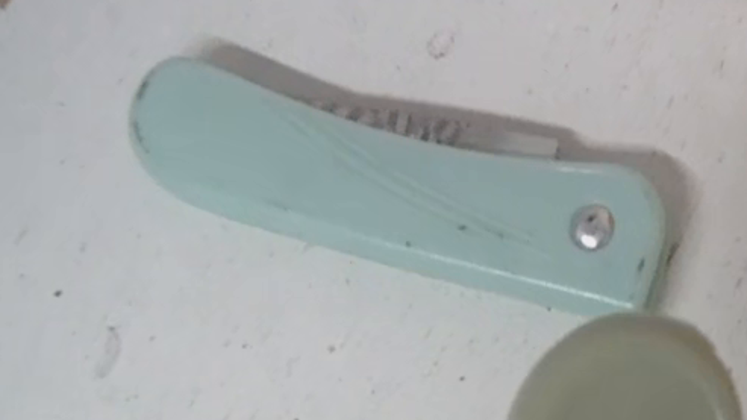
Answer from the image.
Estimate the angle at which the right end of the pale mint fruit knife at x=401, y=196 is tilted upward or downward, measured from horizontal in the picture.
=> downward by 14°
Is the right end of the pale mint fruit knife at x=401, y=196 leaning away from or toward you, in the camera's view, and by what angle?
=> toward me by 23°
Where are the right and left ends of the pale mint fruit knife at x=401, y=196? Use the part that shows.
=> x=663, y=264 and x=127, y=125
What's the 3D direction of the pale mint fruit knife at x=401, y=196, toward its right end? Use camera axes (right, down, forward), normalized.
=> (0.90, 0.22, -0.38)
